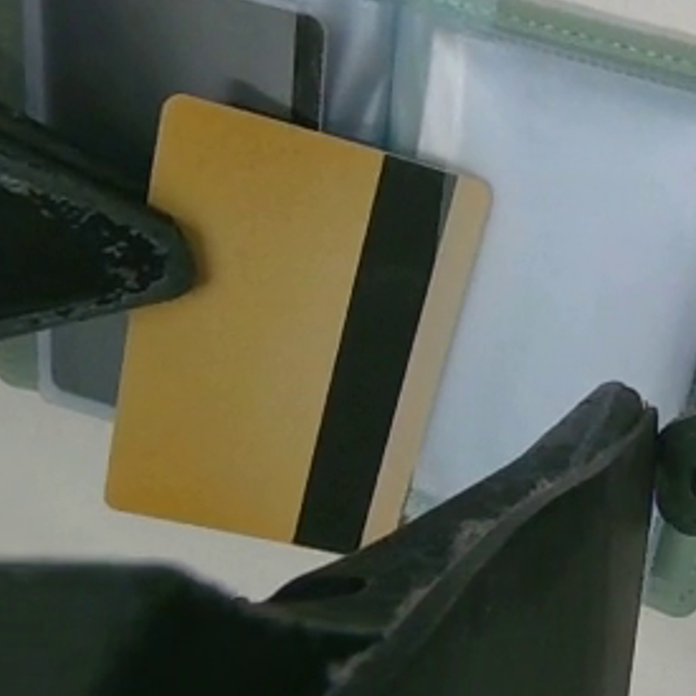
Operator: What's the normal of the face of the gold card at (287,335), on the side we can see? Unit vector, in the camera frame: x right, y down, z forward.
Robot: (-0.22, 0.37, -0.90)
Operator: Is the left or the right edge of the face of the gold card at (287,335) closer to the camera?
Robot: the right edge
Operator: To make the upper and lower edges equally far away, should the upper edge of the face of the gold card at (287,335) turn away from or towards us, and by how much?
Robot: turn it away from us by 22°
